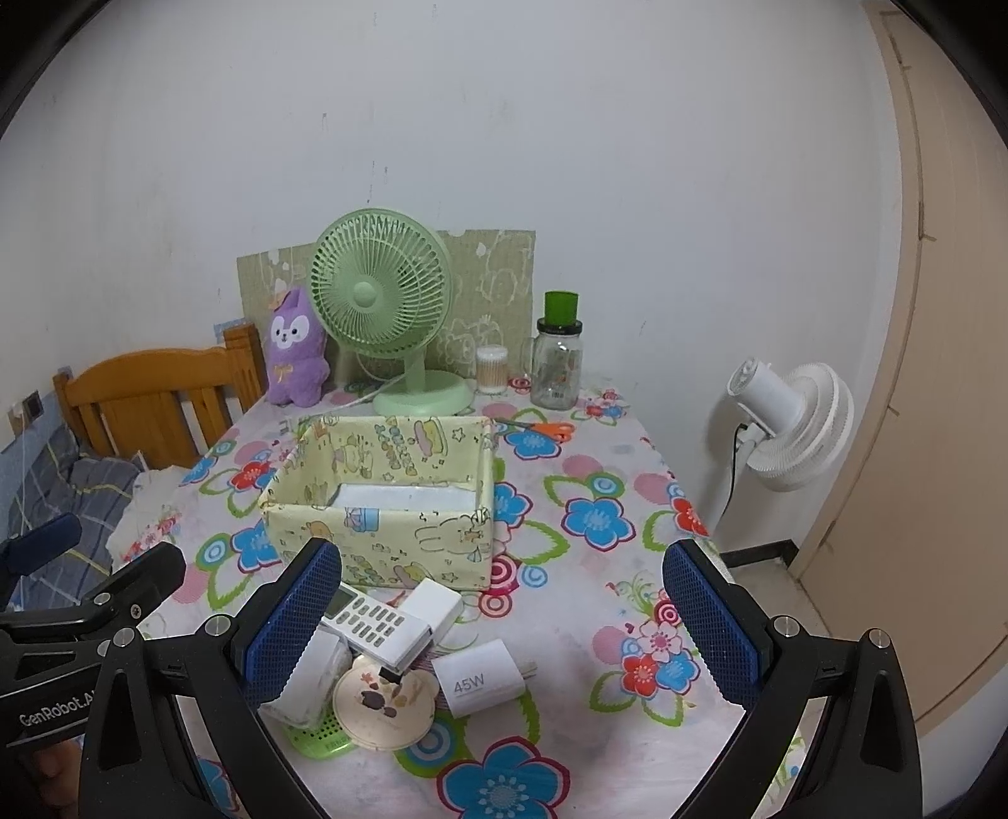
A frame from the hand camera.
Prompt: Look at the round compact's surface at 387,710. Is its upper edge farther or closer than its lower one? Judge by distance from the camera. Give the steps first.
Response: Normal (right, down, forward): x=0.14, y=-0.91, z=-0.38
Result: farther

